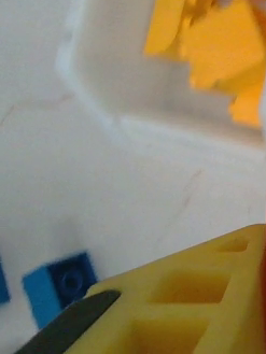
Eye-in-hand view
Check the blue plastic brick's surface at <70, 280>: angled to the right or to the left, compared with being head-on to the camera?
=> to the right
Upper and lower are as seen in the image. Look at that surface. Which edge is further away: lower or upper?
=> the upper edge
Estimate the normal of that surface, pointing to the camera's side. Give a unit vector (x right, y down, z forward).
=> (0.67, -0.42, -0.61)
